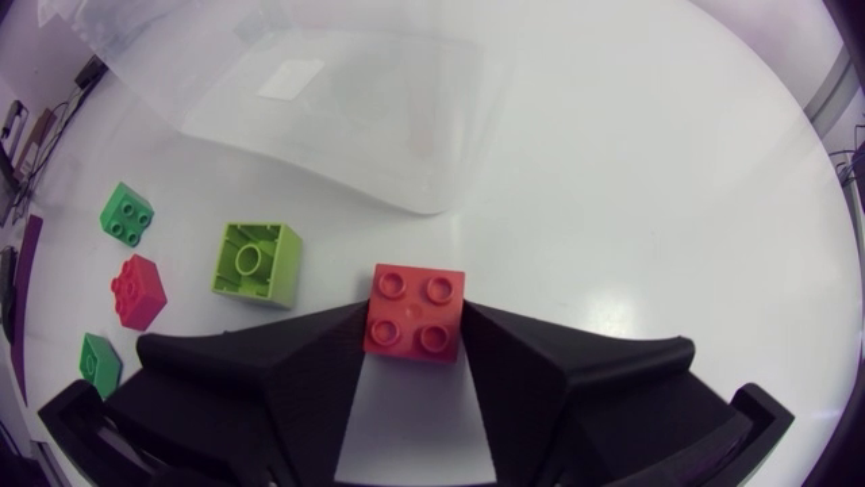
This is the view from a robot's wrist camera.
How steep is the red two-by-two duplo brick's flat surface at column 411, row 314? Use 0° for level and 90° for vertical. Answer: 5 degrees
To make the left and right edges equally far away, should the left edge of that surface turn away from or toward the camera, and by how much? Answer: Turn it 4 degrees toward the camera
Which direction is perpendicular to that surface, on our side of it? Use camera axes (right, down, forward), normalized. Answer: [-0.01, -0.28, -0.96]
